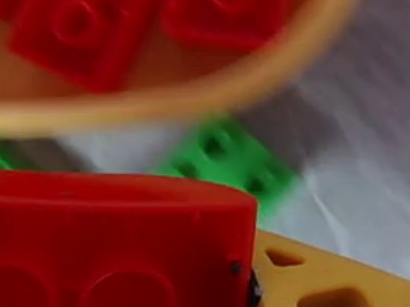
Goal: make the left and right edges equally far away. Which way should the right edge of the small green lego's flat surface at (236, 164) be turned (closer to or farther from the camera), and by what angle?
turn it 8 degrees farther from the camera

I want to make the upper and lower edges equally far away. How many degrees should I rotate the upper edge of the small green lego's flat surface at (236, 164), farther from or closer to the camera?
turn it 5 degrees farther from the camera

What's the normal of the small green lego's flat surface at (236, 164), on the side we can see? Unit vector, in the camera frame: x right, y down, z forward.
(-0.19, 0.06, -0.98)

